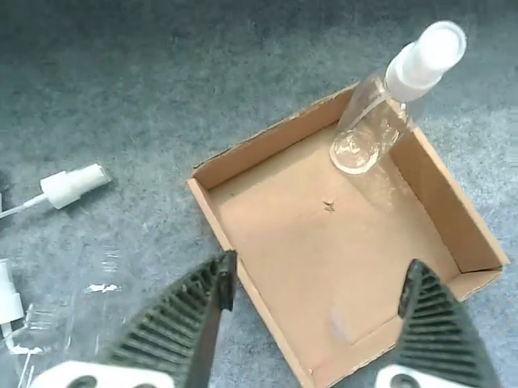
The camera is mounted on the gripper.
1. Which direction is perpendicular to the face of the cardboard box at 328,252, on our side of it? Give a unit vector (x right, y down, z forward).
x=0.02, y=-0.24, z=-0.97
